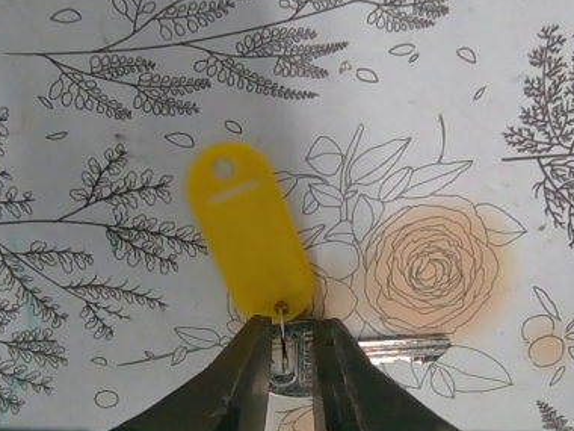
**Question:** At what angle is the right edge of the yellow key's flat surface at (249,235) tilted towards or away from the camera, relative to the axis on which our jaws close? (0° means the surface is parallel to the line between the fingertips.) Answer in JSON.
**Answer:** {"direction": "away", "degrees": 4}

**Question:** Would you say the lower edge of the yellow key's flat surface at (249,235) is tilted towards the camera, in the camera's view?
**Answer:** no

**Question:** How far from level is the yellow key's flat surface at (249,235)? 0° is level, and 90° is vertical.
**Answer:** 3°

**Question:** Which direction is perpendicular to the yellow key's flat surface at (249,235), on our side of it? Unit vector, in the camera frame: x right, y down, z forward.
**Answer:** (0.04, 0.19, -0.98)

